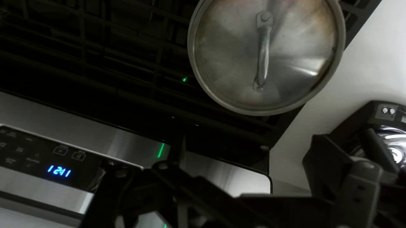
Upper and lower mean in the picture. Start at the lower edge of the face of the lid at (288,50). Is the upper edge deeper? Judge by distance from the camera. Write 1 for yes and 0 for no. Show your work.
Normal (right, down, forward): [-0.21, 0.57, -0.79]
Result: 0
